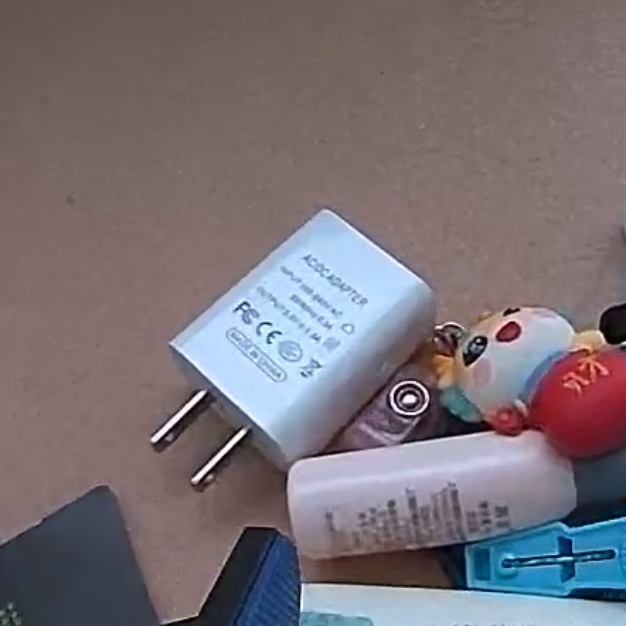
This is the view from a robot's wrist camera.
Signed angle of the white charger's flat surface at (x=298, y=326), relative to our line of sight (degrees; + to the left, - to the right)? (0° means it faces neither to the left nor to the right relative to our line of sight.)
6

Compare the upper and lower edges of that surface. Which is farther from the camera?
Upper

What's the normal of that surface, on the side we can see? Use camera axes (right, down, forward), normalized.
(-0.08, -0.49, -0.87)

